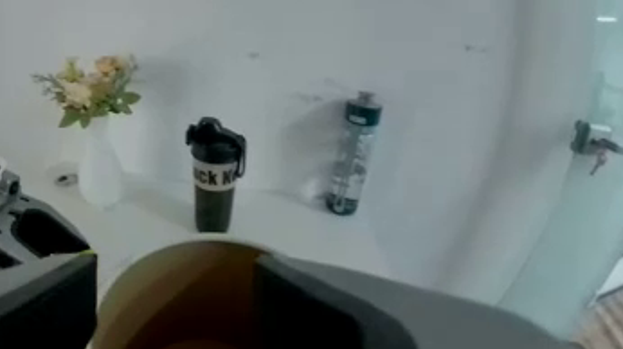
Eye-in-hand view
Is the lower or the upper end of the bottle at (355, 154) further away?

lower

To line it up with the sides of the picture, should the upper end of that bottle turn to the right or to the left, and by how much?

turn it left by 13°

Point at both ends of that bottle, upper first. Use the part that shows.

(367, 93) and (339, 214)

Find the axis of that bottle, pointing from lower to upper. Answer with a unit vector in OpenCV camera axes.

(0.17, -0.86, -0.49)

